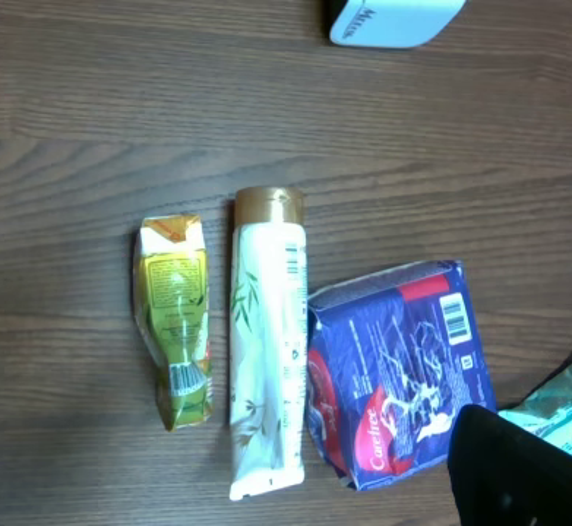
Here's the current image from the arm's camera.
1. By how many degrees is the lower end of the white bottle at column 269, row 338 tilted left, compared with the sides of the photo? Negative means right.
2
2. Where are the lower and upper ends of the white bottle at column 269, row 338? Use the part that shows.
column 264, row 502 and column 273, row 187
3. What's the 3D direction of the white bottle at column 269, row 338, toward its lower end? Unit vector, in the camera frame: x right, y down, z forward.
[-0.02, 1.00, -0.07]
